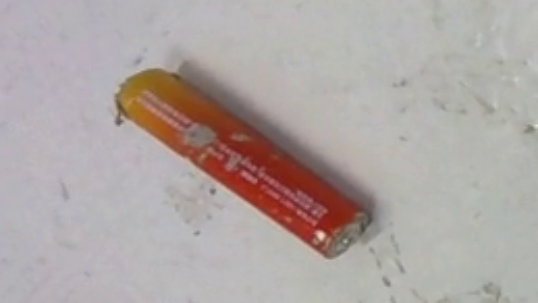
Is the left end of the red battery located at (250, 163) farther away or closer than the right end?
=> farther away
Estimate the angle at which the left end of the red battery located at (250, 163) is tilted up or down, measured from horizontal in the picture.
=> up by 35°
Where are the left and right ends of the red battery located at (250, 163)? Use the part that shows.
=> (128, 77) and (357, 239)
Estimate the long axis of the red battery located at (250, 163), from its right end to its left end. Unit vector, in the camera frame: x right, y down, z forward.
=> [-0.71, -0.58, 0.41]
